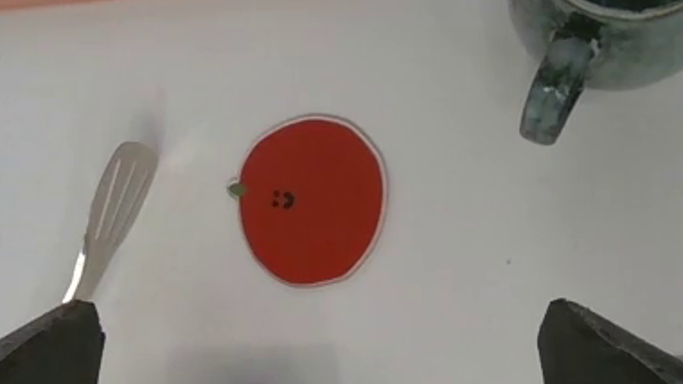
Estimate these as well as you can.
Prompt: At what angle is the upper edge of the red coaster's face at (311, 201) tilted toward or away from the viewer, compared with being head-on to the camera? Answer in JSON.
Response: {"direction": "away", "degrees": 11}

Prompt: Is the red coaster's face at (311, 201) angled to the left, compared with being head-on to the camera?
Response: Yes.

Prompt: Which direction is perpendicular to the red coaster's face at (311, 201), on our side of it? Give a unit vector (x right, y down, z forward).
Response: [-0.23, -0.20, -0.95]

